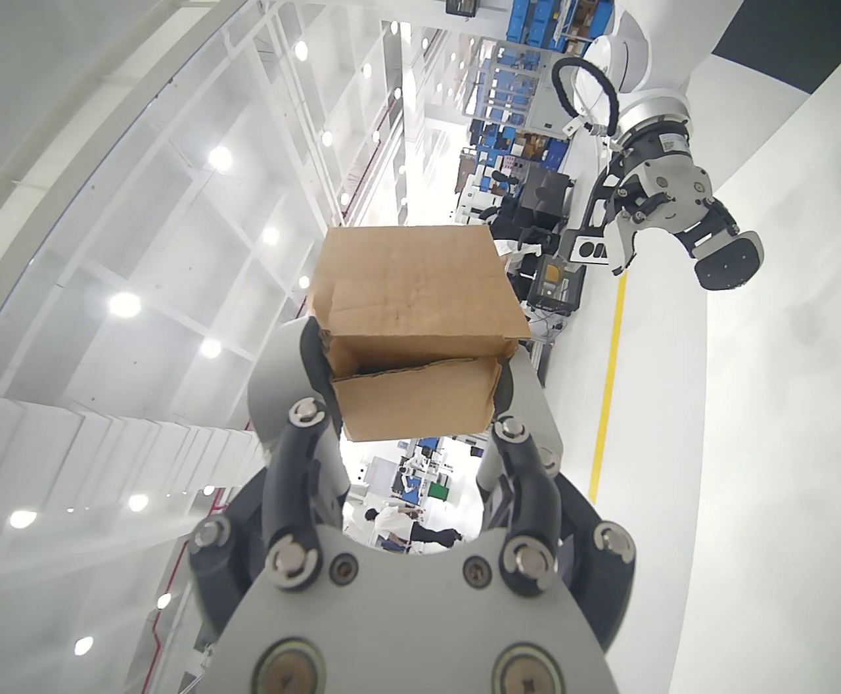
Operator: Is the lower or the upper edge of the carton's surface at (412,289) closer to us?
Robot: the lower edge
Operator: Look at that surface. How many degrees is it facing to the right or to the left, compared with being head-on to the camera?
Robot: to the right by 2 degrees
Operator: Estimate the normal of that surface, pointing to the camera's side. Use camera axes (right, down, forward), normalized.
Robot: x=0.04, y=-0.67, z=-0.74
